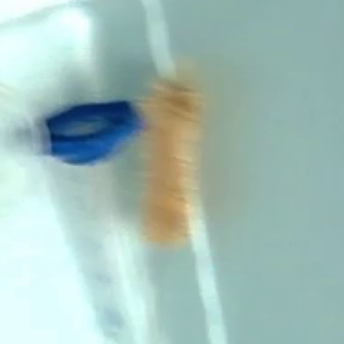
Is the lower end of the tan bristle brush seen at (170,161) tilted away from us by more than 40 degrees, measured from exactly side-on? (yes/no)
no
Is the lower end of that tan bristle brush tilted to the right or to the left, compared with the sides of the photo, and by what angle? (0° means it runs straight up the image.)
2 degrees to the left
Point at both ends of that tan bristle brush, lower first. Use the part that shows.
(167,246) and (173,76)
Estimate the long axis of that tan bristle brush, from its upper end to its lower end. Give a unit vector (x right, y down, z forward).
[-0.03, 0.94, 0.34]
